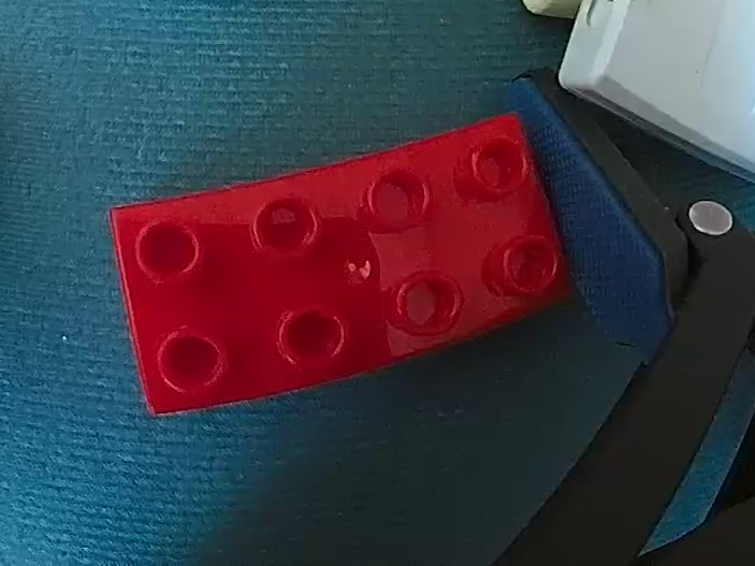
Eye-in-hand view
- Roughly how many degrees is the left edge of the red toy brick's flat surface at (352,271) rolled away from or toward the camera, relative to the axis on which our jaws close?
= 1 degree toward the camera
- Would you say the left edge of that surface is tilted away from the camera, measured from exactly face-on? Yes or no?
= no
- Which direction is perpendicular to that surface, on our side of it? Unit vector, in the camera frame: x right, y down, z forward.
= [0.26, -0.03, -0.97]
